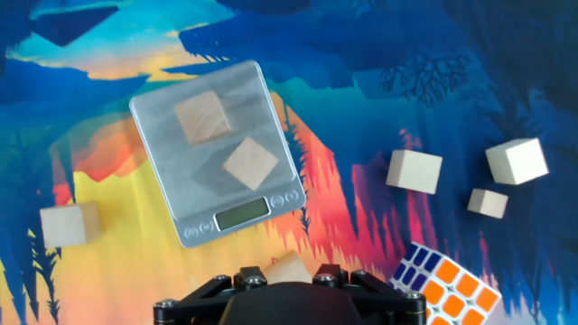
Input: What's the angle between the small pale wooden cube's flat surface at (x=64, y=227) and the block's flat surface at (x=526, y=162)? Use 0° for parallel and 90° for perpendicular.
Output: 0 deg
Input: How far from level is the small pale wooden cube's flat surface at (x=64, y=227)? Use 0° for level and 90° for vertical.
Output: 1 deg
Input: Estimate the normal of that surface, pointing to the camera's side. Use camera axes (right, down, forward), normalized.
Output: (0.06, -0.01, -1.00)
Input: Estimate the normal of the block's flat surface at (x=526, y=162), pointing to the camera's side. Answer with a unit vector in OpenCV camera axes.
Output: (0.07, -0.02, -1.00)
